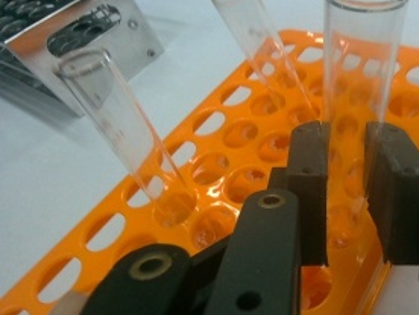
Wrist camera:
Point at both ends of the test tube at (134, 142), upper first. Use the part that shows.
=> (74, 51) and (185, 219)
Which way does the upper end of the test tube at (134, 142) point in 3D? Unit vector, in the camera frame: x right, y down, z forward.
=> [-0.26, -0.64, -0.73]
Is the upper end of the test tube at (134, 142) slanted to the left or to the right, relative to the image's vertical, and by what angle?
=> to the left by 33°
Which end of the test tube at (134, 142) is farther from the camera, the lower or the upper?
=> the lower end
